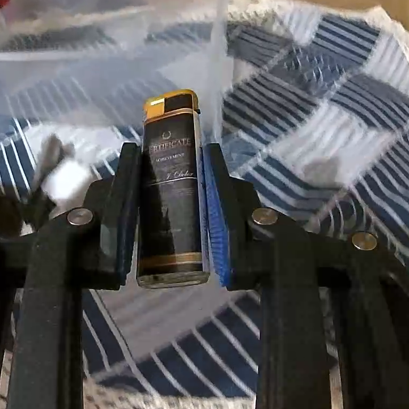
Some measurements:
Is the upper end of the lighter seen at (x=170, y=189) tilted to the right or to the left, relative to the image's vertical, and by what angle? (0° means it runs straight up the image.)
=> to the left by 2°
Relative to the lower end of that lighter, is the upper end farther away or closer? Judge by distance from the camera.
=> farther away
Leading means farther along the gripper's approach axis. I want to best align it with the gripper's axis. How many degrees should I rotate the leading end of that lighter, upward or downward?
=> turn it downward by 28°
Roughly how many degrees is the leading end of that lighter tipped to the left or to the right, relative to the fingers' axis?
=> to the left by 1°
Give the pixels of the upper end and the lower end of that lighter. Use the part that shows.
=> (x=167, y=90) and (x=174, y=288)
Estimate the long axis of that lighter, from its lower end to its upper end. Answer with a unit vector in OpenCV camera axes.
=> x=-0.09, y=-0.91, z=0.42
